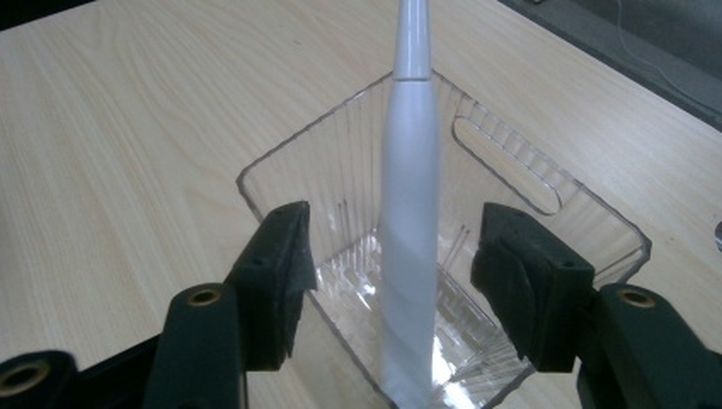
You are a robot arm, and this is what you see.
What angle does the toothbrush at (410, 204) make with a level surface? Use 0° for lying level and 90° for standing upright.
41°
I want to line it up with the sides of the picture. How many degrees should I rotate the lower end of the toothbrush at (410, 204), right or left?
Turn it right by 1°
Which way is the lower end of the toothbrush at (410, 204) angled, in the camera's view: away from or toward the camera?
Away
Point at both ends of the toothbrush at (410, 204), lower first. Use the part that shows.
(406, 408) and (413, 0)
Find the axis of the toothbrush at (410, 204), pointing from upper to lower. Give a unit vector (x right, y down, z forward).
[0.01, 0.99, 0.17]
